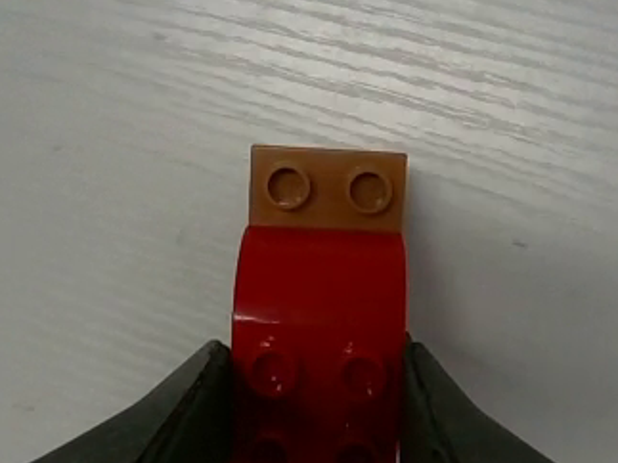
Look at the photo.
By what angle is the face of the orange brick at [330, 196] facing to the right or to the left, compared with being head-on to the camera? 1° left.
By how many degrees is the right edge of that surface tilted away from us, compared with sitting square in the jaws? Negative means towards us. 0
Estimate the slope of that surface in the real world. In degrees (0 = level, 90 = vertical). 6°.
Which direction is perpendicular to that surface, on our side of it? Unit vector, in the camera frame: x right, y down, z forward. (-0.05, 0.03, -1.00)
